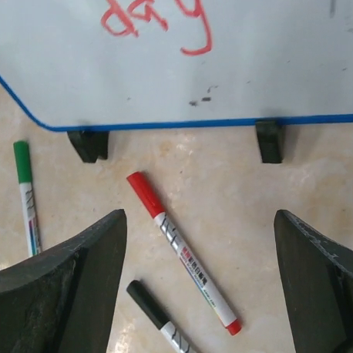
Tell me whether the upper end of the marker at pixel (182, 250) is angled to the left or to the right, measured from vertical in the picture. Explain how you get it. Ends: upper (132, 173); lower (237, 332)
Result: left
